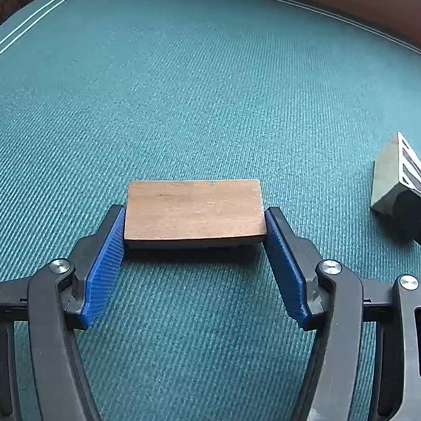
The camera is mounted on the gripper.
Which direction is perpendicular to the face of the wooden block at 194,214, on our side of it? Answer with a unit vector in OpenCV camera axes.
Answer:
x=0.10, y=-0.41, z=-0.91
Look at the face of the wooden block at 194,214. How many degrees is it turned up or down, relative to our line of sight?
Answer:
23 degrees up.
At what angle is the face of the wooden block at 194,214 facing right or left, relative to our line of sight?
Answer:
3 degrees right.
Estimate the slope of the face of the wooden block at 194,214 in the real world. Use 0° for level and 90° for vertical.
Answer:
2 degrees.
